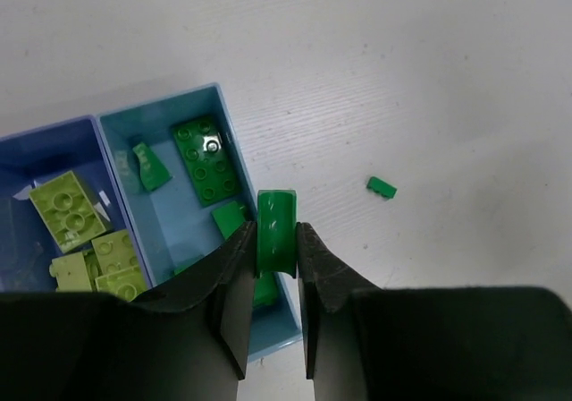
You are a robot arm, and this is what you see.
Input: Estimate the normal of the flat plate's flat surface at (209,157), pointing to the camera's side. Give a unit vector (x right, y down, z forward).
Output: (0.18, 0.02, -0.98)
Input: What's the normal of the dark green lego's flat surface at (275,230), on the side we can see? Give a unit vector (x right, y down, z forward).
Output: (0.07, -0.06, -1.00)
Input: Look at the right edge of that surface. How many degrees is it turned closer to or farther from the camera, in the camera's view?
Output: 2 deg farther from the camera
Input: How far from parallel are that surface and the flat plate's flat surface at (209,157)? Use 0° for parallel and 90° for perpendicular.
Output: 7 deg
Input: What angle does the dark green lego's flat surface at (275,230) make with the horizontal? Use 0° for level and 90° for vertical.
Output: 7 deg
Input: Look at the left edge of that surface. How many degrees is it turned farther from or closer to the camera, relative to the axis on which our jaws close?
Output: 5 deg closer to the camera
